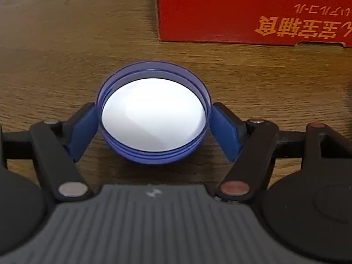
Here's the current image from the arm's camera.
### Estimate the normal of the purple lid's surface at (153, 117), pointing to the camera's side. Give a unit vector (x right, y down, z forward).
(0.03, -0.48, -0.88)

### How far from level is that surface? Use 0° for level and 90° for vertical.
5°

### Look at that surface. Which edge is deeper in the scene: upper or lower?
the upper edge

